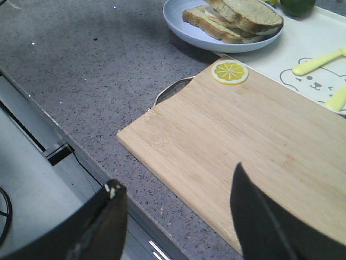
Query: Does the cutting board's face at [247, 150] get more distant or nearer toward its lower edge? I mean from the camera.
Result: Nearer
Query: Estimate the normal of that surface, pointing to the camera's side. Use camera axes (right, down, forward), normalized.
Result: [-0.01, -0.61, -0.79]
